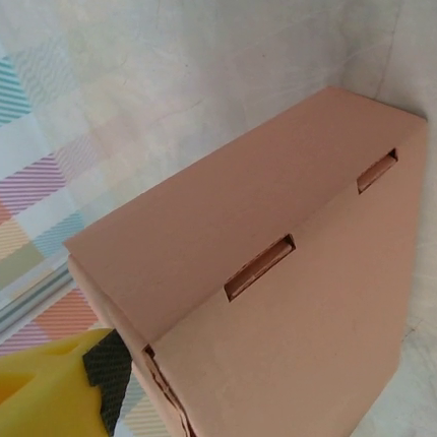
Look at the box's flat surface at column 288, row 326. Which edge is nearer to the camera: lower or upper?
upper
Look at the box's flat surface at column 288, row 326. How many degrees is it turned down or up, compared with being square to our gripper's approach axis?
down by 7°
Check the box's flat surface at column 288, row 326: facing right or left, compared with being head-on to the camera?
right
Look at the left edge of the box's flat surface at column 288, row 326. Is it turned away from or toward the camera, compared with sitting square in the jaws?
toward
